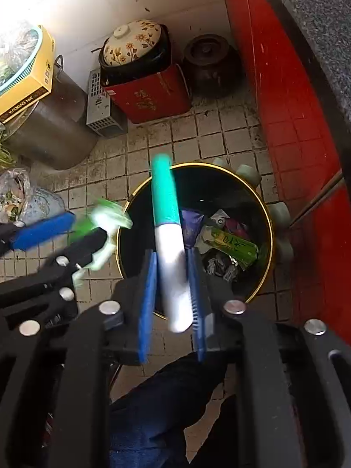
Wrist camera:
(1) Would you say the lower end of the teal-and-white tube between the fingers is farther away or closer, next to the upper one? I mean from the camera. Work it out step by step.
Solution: Ends: lower column 179, row 332; upper column 161, row 154
Axis, upper to lower (right, down, forward): [0.10, 0.92, -0.38]
Result: Closer.
